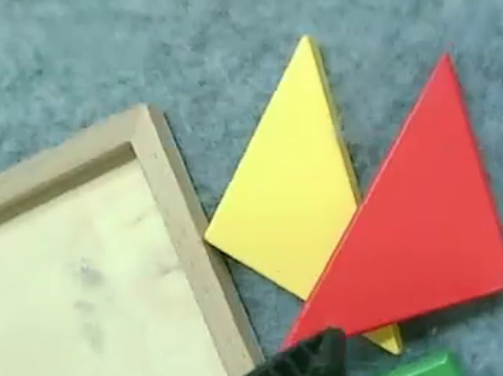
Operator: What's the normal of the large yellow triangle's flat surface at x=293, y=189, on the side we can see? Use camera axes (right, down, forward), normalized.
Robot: x=-0.40, y=-0.02, z=-0.91
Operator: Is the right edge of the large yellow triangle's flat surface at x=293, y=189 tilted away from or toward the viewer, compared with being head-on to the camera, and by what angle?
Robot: 20° toward
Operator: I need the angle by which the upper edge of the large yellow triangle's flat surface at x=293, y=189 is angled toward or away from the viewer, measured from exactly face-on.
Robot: 1° away
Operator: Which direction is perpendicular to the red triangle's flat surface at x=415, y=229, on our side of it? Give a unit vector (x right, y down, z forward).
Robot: x=-0.30, y=-0.09, z=-0.95
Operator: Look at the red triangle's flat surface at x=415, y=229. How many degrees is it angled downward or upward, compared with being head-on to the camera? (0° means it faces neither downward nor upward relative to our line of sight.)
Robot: 1° up
